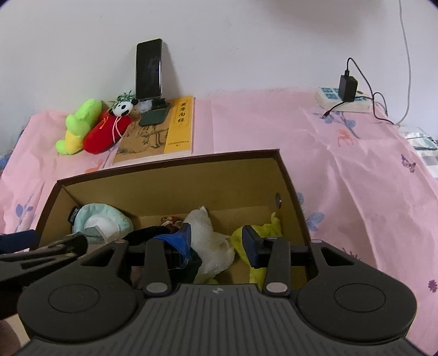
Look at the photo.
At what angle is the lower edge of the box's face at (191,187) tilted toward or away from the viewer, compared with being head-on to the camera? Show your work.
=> Normal (right, down, forward): [0.05, 0.71, -0.71]
Result: 48 degrees away
